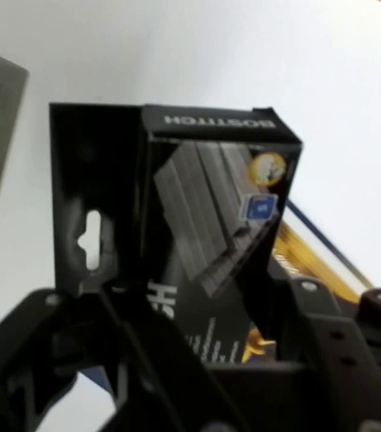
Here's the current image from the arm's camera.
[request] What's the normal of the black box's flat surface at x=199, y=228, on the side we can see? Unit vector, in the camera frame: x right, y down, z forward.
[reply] (0.17, 0.50, -0.85)
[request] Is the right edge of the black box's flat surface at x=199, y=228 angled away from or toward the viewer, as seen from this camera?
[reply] Away.
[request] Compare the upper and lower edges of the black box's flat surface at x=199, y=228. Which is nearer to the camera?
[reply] Upper.
